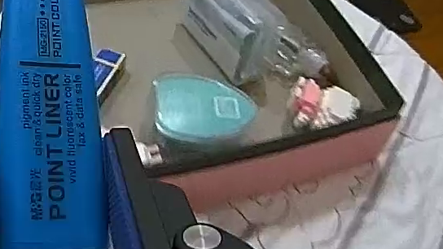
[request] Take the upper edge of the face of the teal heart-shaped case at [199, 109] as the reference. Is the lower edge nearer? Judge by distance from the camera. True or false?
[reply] true
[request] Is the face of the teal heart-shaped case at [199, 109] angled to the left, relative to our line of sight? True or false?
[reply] false
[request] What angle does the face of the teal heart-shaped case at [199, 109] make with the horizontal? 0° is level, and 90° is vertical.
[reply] 5°
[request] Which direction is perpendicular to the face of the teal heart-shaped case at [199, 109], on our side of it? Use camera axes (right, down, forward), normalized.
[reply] [0.28, -0.57, -0.78]
